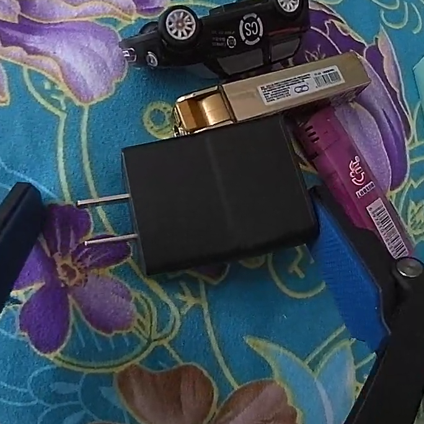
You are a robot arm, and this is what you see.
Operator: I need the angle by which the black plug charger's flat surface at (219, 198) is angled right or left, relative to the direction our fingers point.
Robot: 0 degrees
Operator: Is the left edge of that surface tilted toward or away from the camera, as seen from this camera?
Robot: toward
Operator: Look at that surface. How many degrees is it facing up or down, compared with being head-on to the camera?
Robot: 11 degrees up
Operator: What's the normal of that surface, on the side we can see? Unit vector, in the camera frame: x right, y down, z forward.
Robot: (0.12, -0.16, -0.98)
